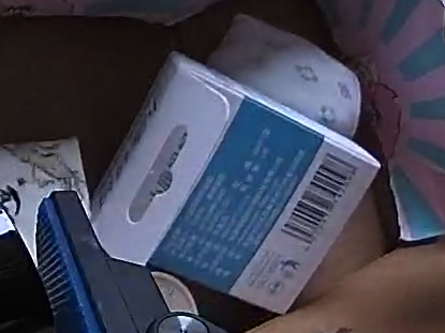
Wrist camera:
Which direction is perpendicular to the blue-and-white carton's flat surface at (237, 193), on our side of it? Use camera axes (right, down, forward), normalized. (0.25, 0.36, -0.90)
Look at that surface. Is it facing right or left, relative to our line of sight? Right
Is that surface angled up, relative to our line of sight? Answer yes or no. No
